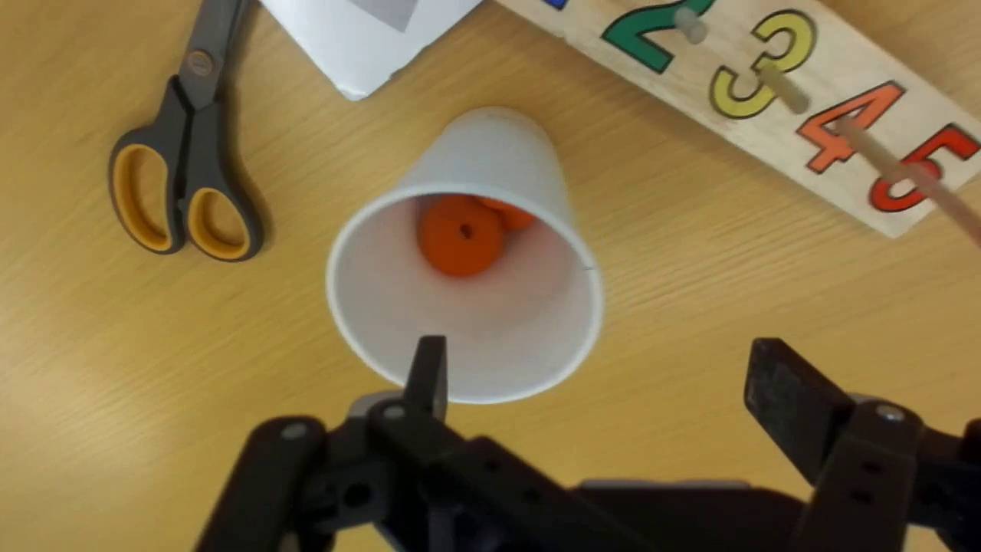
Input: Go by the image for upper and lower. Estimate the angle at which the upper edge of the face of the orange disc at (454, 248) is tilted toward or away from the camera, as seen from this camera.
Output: toward by 13 degrees
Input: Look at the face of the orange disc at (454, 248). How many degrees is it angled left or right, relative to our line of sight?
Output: right by 2 degrees
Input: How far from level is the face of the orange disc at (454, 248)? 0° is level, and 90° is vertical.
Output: 23 degrees
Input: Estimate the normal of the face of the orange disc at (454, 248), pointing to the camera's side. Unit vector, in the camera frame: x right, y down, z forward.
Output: [0.10, 0.27, -0.96]
